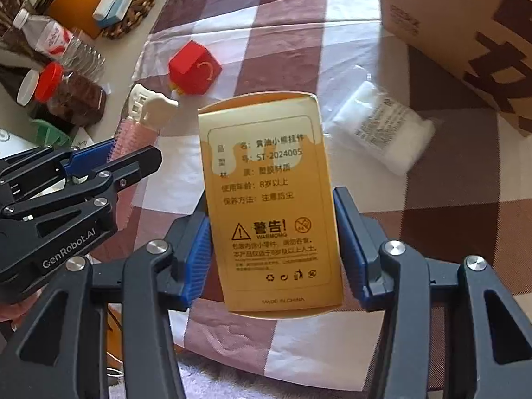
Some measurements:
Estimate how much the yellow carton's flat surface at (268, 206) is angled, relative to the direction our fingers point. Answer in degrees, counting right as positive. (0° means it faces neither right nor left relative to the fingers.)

-6

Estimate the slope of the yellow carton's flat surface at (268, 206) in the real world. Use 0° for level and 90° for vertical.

21 degrees.

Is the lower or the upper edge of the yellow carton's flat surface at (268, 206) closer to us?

Upper.

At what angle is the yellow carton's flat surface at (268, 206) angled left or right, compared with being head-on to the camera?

Left by 7 degrees.

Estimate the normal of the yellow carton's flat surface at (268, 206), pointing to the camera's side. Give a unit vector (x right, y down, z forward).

(-0.13, 0.18, -0.98)

